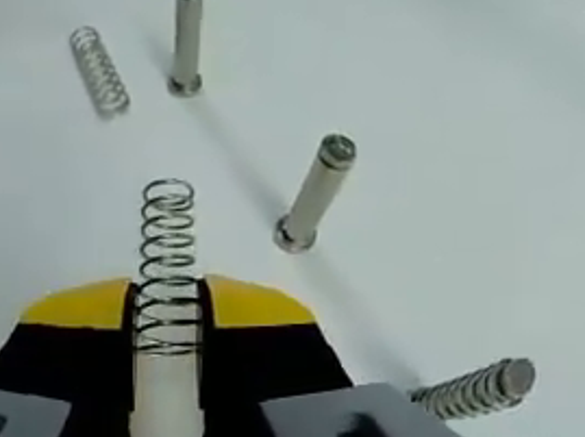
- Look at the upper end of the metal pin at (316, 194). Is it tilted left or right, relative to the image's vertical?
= Right.
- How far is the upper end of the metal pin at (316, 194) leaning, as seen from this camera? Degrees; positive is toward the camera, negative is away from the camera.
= 55
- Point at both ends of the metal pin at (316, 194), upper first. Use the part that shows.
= (345, 136) and (285, 251)
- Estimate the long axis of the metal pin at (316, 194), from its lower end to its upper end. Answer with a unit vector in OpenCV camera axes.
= (0.24, -0.48, -0.85)
